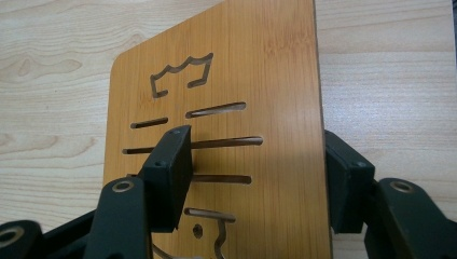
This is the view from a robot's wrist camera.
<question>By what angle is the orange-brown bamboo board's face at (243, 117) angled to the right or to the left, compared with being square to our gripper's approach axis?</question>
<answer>Left by 32 deg.</answer>
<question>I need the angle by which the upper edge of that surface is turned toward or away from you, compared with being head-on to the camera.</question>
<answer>Away by 12 deg.</answer>
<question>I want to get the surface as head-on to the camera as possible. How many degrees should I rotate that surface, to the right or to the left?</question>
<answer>Turn it right by 25 deg.</answer>
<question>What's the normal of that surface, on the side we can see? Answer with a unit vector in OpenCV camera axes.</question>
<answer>(-0.47, -0.14, -0.87)</answer>
